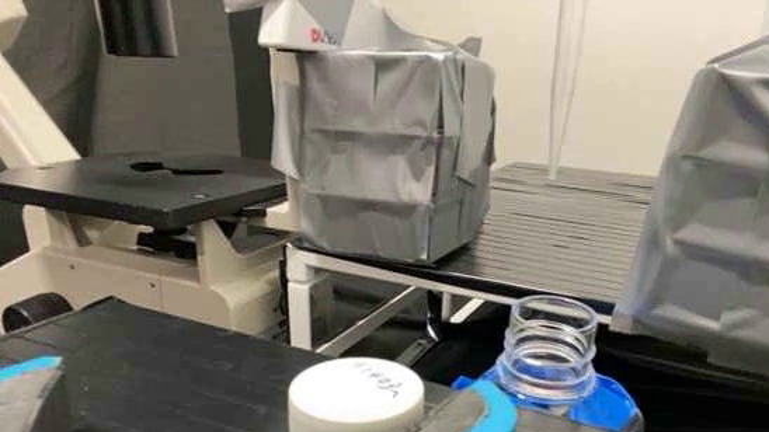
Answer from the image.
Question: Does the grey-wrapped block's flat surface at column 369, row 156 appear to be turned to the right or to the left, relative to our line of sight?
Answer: left

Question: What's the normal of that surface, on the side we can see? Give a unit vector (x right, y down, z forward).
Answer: x=-0.46, y=0.12, z=-0.88

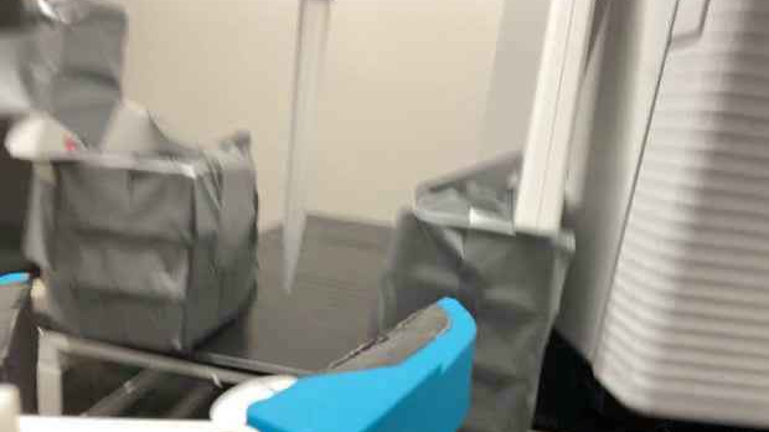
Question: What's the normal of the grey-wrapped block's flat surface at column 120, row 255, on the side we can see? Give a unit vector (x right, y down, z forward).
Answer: x=-0.18, y=0.09, z=-0.98

